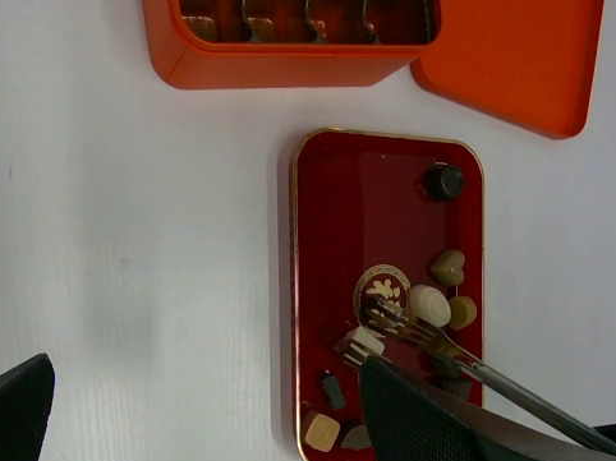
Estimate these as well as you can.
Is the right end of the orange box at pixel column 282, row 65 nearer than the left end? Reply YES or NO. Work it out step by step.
Ends: right column 429, row 64; left column 144, row 67
Axis, left to right (right, down, forward): (0.87, -0.10, 0.47)
Result: NO
